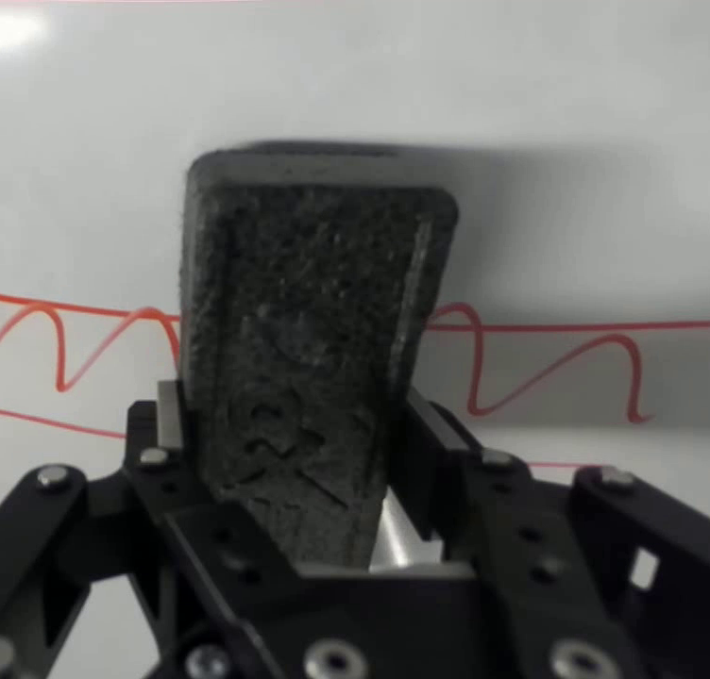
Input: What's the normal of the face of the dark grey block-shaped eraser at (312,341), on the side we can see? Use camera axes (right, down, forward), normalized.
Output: x=0.23, y=0.42, z=-0.88
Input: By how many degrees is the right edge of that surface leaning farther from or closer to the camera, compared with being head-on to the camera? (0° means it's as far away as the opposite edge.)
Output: 11 degrees farther
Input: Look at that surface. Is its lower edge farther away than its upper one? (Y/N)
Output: Y
